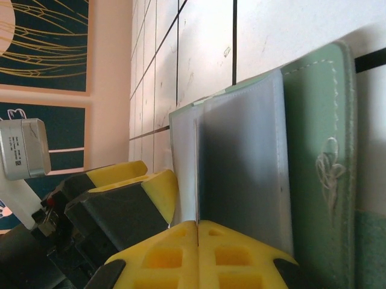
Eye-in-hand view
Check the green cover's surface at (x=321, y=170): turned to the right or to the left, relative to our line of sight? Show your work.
Normal (right, down, forward): x=-0.94, y=0.00, z=-0.35
Result: left

